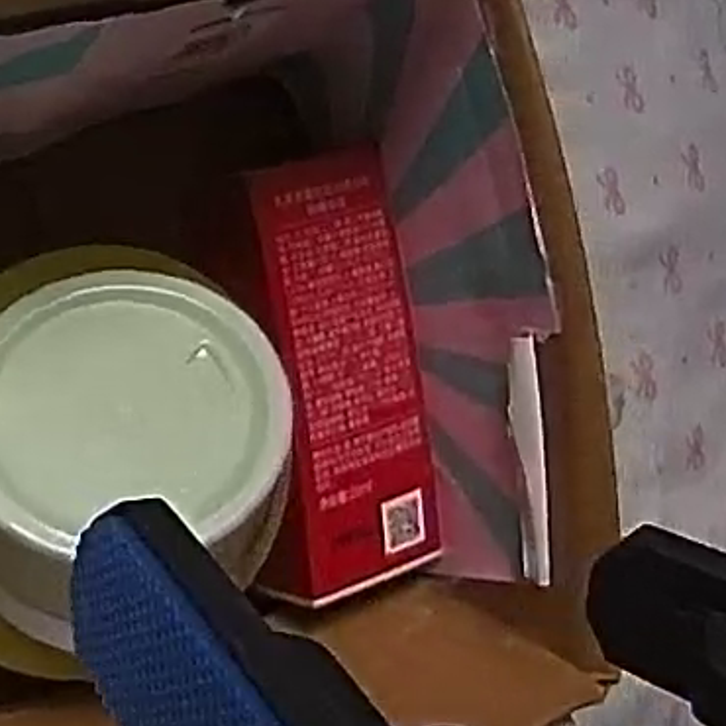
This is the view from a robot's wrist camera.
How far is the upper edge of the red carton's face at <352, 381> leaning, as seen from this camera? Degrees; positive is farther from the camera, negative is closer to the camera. 1
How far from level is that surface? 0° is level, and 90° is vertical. 0°
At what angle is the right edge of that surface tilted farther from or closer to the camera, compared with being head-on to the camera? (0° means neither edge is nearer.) 34° farther from the camera
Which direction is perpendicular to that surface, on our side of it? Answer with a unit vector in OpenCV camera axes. (0.57, -0.03, -0.82)
